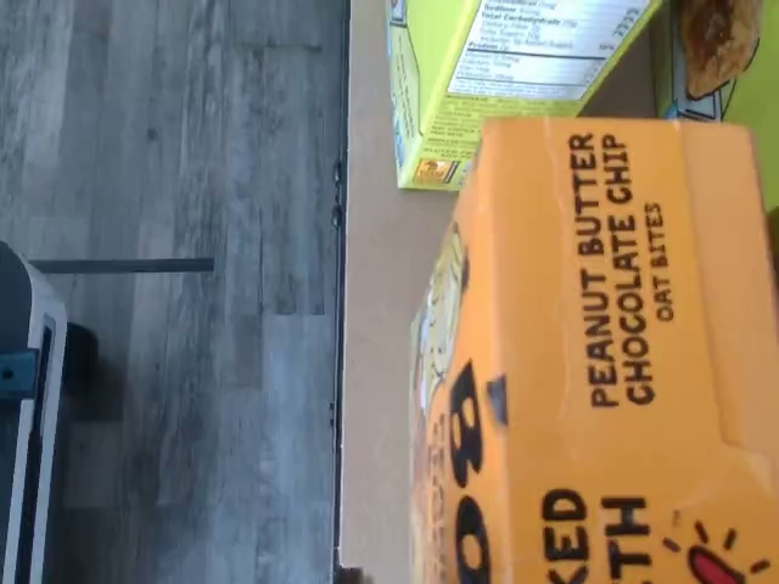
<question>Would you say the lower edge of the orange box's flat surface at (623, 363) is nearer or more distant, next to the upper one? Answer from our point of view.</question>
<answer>nearer</answer>
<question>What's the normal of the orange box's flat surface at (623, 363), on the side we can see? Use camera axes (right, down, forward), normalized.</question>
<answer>(0.01, -0.29, -0.96)</answer>
